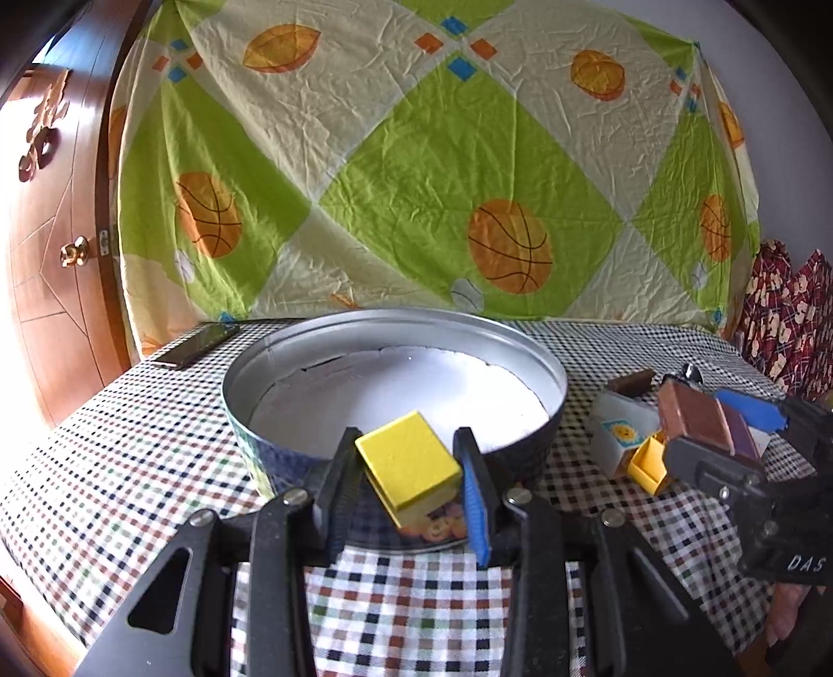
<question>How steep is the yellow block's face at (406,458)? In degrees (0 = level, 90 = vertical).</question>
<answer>23°</answer>
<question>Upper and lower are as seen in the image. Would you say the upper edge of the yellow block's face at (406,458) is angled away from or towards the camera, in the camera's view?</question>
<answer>away from the camera</answer>
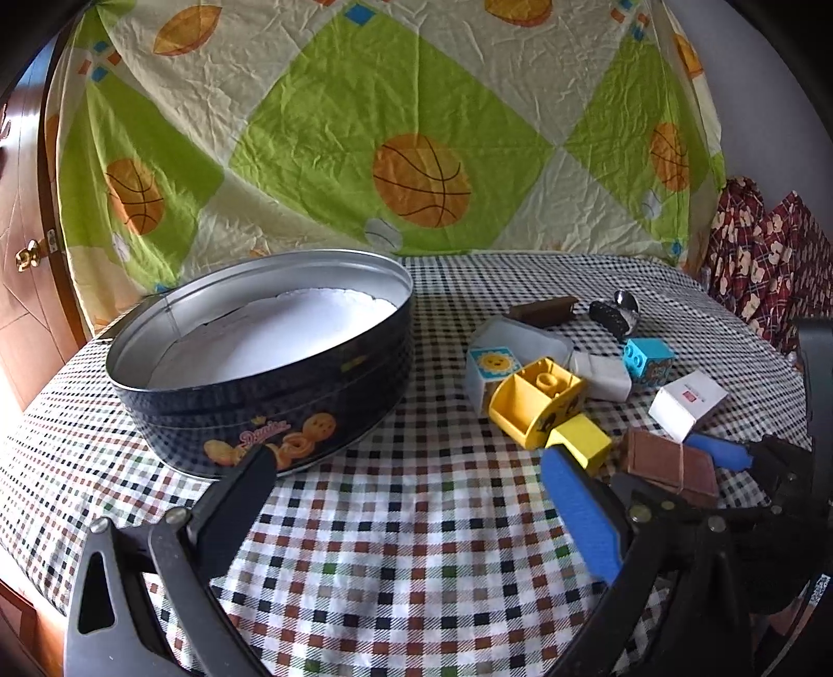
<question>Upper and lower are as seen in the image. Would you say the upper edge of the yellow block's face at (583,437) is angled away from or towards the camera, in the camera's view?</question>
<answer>away from the camera</answer>
